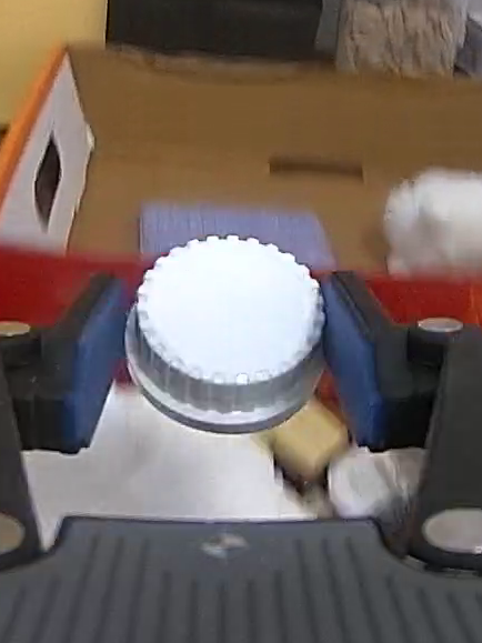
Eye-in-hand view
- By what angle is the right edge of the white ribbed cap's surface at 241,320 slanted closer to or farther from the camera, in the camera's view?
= 0 degrees.
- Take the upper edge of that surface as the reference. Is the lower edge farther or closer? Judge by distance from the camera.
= Closer.
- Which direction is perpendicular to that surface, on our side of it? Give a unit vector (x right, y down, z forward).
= (0.00, -0.60, -0.80)
